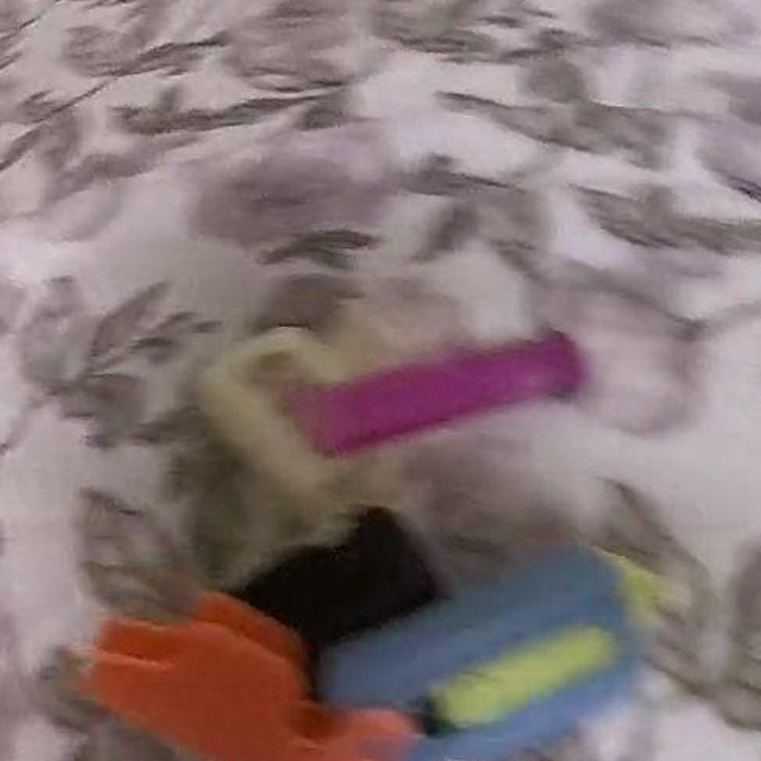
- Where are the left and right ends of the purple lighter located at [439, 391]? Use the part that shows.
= [299, 433] and [581, 353]
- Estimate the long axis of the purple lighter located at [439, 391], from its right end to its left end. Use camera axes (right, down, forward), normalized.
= (-0.90, 0.23, -0.37)
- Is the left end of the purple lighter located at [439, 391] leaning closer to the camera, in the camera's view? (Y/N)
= Y
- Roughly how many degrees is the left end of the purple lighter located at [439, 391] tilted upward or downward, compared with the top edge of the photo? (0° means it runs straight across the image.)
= 16° down
